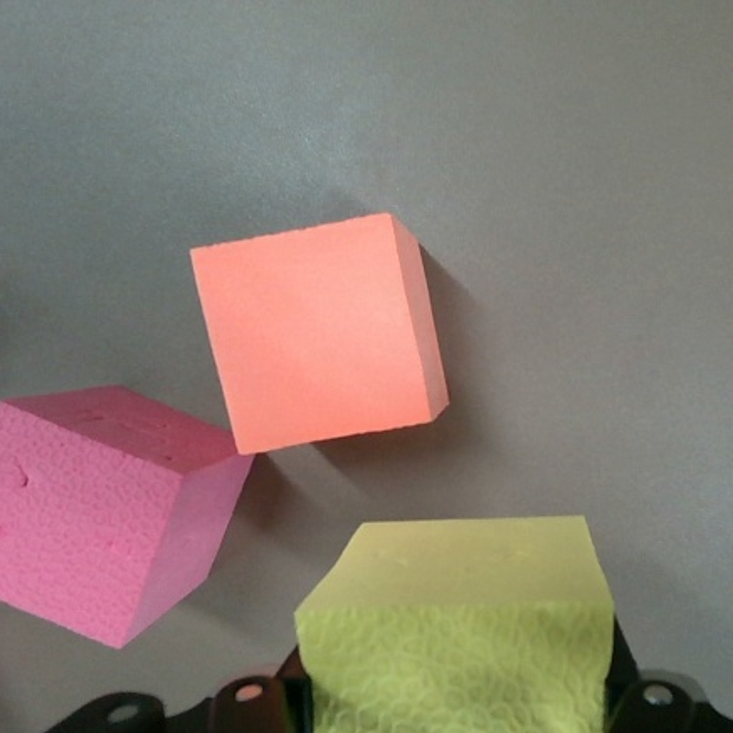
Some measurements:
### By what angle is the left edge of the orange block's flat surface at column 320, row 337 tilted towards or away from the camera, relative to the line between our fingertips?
0°.

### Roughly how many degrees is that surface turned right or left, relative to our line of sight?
Left by 16°.

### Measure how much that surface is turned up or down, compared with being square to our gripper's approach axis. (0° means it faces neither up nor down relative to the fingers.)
Down by 1°.

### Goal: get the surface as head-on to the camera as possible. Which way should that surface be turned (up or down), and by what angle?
0°.

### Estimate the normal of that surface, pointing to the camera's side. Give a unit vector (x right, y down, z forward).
(-0.21, 0.04, -0.98)

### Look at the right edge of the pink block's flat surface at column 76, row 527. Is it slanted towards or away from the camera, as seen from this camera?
Towards the camera.

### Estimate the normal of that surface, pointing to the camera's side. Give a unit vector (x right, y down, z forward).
(-0.21, 0.01, -0.98)

